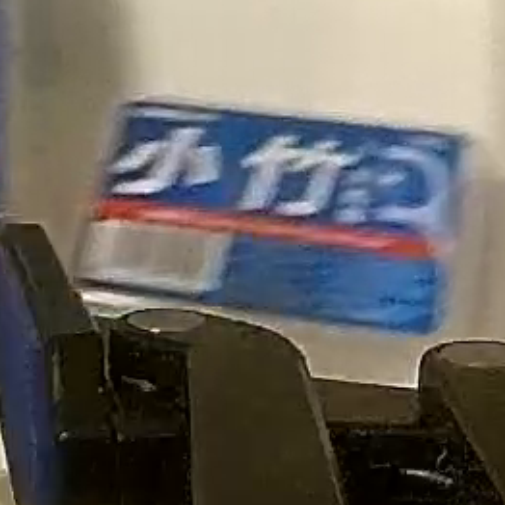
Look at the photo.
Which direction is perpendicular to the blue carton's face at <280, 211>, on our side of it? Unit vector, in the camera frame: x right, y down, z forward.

(-0.04, -0.49, -0.87)

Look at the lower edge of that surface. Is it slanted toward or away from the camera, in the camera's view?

Toward

